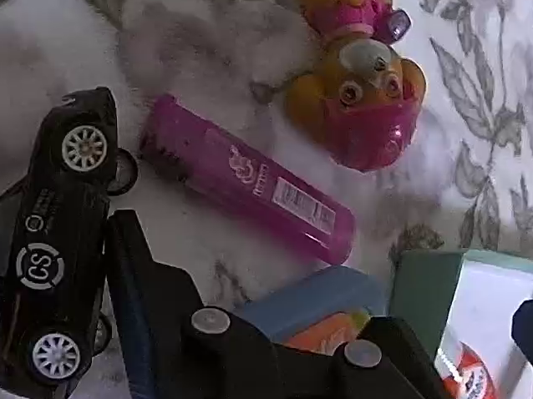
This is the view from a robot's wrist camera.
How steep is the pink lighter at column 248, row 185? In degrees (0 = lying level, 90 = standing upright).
1°
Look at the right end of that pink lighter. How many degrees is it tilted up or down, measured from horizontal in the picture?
32° down
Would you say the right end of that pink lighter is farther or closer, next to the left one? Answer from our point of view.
farther
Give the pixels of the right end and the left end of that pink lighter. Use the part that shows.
column 351, row 251 and column 143, row 120
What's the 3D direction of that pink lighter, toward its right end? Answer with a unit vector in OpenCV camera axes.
[0.73, 0.45, 0.51]
